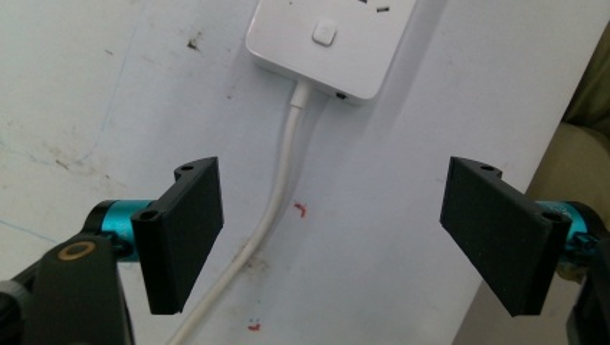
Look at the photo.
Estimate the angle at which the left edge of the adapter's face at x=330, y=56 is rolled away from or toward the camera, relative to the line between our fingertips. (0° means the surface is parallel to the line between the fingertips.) 1 degree toward the camera
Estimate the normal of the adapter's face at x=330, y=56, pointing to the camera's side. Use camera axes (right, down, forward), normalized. x=0.02, y=0.10, z=-0.99
